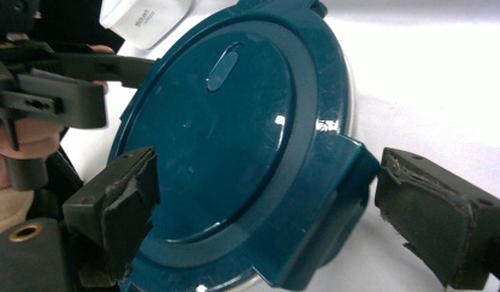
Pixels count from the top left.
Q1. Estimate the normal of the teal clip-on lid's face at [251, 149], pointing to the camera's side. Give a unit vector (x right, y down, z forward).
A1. [-0.56, -0.34, -0.76]

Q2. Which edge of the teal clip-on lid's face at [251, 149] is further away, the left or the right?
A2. the left edge

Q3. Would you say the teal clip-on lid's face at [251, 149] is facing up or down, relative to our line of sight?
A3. up

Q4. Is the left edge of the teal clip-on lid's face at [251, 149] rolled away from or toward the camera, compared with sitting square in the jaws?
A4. away from the camera

